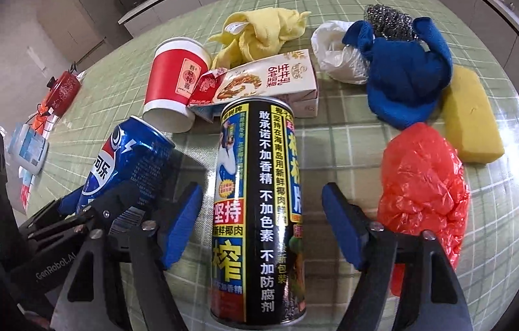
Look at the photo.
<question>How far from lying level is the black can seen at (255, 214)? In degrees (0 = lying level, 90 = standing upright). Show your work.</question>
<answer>Ends: upper (253, 96); lower (258, 328)
Axis, lower to upper (right, down, forward): x=-0.02, y=-0.93, z=0.37
Up: x=-0.27, y=-0.36, z=-0.89
Result: 1°</answer>
